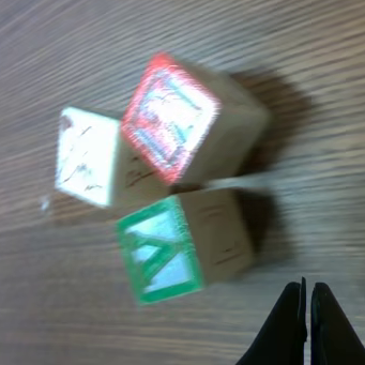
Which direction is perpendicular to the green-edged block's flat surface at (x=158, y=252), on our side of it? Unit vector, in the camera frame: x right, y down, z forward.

x=-0.69, y=0.08, z=-0.72

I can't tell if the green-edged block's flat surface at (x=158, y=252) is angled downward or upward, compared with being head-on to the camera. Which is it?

Downward.

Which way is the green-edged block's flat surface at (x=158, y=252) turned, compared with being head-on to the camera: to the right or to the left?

To the left.

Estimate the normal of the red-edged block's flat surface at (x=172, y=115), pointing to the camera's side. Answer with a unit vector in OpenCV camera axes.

x=-0.68, y=0.08, z=-0.73

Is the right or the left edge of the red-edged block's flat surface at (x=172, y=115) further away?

The left edge.

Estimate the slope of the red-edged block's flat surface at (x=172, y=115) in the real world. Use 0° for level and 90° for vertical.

1 deg.

